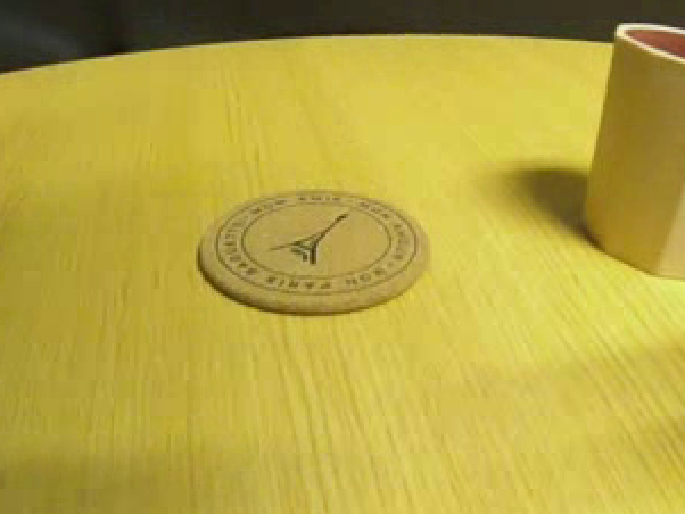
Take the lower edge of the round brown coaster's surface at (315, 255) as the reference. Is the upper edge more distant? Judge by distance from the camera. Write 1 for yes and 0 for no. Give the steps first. Normal (right, down, forward): x=-0.01, y=-0.83, z=-0.55
Result: 1
